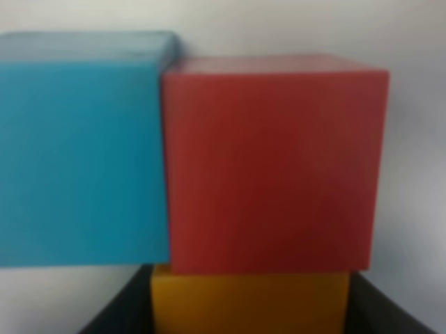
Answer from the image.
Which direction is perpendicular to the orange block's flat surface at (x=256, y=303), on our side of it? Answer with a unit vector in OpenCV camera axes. (0.05, 0.39, -0.92)
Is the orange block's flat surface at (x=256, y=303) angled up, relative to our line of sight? No
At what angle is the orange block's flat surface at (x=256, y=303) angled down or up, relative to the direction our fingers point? Down by 1°
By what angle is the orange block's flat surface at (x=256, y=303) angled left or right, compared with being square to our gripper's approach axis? Right by 2°
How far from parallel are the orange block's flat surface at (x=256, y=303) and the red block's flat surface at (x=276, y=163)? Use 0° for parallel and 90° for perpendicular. 2°
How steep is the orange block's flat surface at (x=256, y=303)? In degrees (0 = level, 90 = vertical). 5°
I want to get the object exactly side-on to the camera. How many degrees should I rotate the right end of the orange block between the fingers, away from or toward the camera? Turn it toward the camera by 6°
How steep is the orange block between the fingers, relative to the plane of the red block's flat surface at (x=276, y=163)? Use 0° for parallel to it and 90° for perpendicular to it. 0°
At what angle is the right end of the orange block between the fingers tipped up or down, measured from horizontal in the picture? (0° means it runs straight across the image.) Up by 1°
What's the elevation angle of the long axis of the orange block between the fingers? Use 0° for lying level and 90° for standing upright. 2°
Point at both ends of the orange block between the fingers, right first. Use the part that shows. (x=351, y=302) and (x=150, y=304)
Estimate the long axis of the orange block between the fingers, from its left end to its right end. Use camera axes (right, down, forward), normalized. (1.00, 0.00, 0.05)
